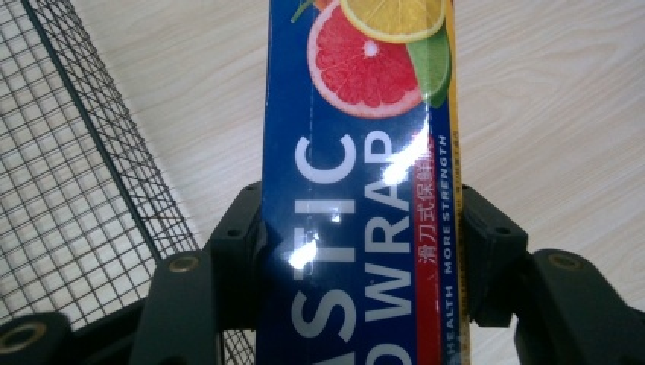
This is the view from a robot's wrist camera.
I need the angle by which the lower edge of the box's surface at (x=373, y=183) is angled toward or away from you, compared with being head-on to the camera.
Toward me by 6 degrees

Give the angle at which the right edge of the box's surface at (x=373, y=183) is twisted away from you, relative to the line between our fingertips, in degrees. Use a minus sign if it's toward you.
-2

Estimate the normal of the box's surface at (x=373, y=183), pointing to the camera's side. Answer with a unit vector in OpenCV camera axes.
[-0.04, -0.11, -0.99]

